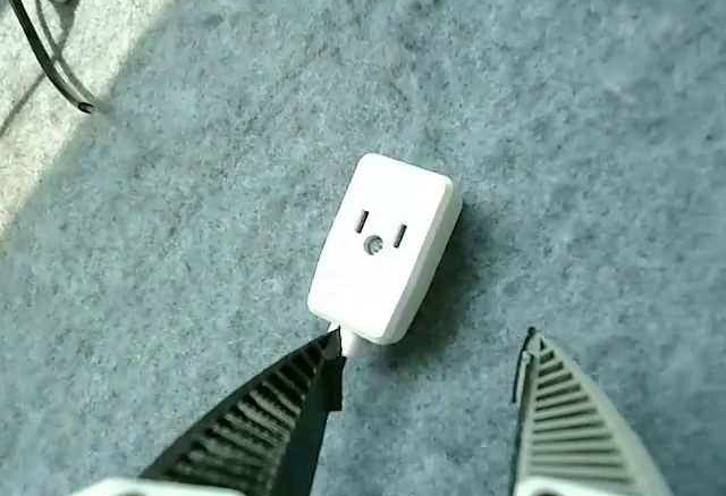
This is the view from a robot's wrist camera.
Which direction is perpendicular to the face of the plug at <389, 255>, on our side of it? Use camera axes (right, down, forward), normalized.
[-0.37, -0.11, -0.92]
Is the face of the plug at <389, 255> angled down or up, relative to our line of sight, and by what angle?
Up by 6 degrees
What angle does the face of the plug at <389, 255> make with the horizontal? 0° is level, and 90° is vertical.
1 degree
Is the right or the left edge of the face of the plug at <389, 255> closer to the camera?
Right
